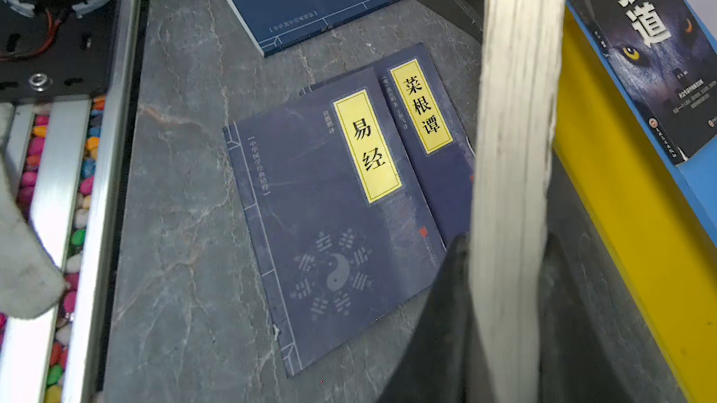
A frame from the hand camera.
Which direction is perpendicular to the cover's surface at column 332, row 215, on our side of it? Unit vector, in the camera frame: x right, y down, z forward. [0.02, -0.15, -0.99]
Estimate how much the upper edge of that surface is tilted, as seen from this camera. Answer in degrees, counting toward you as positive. -7
